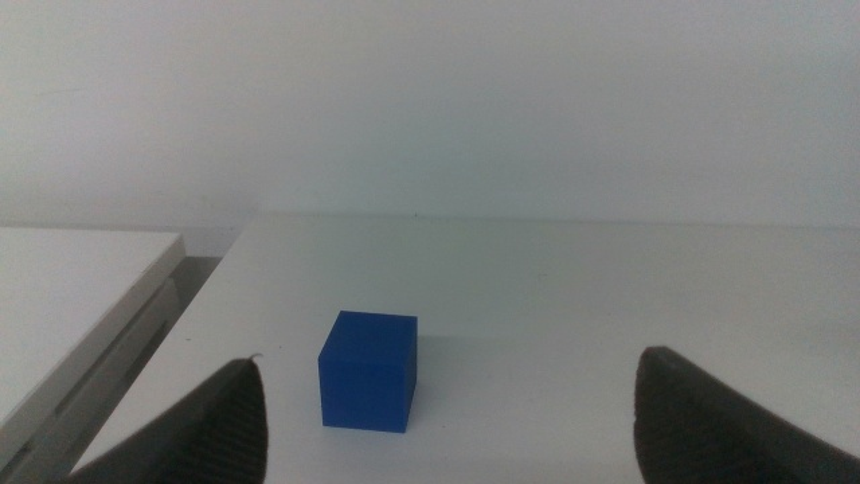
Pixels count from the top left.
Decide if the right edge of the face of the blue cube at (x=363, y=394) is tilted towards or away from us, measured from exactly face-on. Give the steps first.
Normal (right, down, forward): x=-0.11, y=0.48, z=-0.87
Result: Towards.
